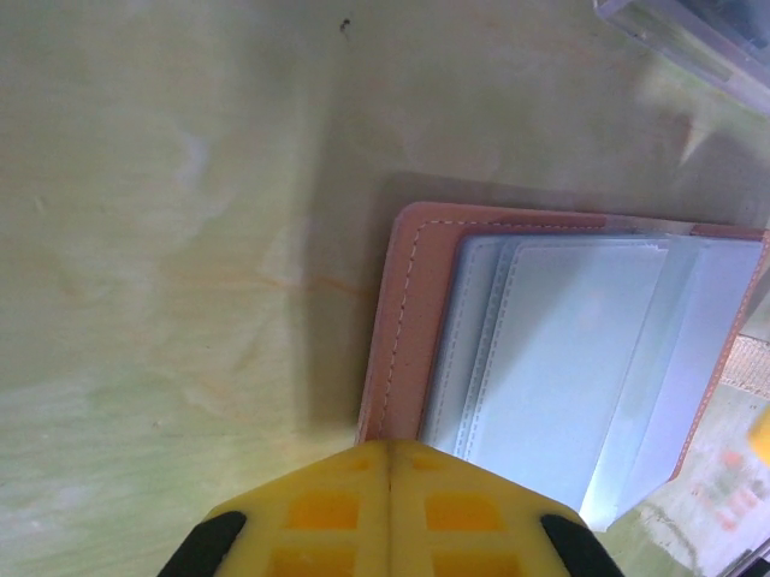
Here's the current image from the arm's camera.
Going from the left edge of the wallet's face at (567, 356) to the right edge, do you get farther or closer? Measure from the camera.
Farther.
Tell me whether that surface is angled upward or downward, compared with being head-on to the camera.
Down.
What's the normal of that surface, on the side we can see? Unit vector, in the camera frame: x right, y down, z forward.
(0.52, 0.28, -0.80)
